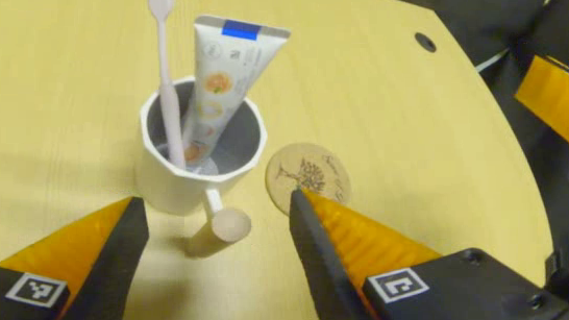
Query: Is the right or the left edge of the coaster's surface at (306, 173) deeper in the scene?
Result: right
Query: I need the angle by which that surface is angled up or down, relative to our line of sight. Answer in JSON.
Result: {"direction": "up", "degrees": 26}
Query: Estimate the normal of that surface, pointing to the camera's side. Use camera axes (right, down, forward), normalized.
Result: (0.44, -0.41, -0.80)
